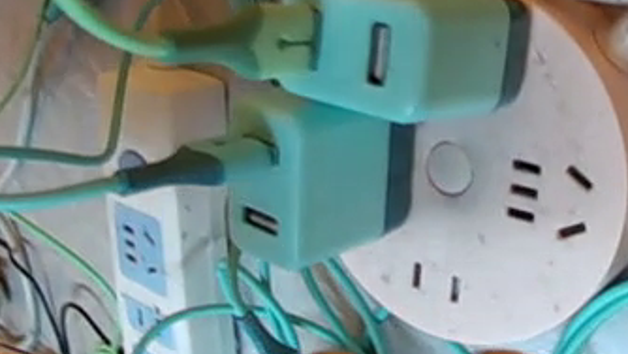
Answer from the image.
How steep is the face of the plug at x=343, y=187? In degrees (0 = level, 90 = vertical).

85°

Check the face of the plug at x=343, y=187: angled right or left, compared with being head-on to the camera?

right

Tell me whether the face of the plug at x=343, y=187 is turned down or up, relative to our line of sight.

down

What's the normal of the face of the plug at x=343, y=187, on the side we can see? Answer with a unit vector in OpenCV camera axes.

(0.67, 0.36, -0.65)

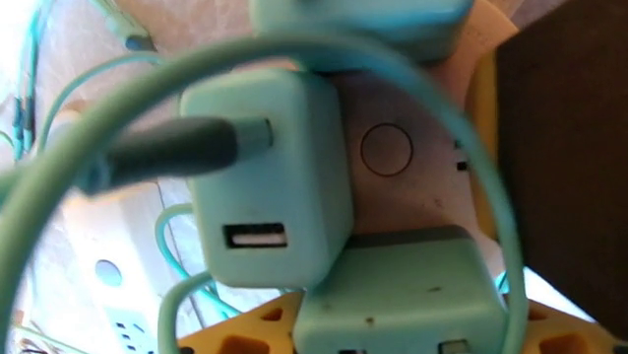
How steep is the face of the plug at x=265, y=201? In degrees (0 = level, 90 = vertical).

12°

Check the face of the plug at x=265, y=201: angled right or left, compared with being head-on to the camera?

left

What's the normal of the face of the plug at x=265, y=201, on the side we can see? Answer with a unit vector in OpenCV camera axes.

(-0.16, 0.10, -0.98)

